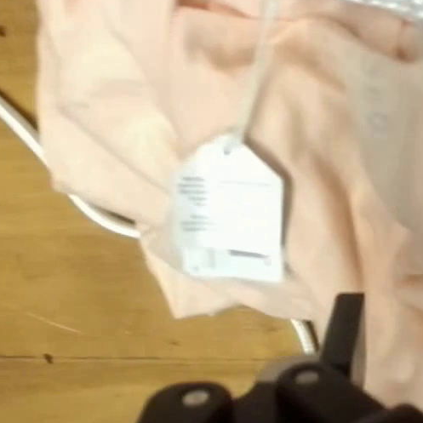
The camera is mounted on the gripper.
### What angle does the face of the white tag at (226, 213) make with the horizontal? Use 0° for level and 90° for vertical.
4 degrees

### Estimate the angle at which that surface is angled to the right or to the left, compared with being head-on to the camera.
left by 26 degrees

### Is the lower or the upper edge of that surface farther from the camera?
lower

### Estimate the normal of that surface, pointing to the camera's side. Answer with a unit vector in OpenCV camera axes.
(-0.40, 0.44, -0.80)

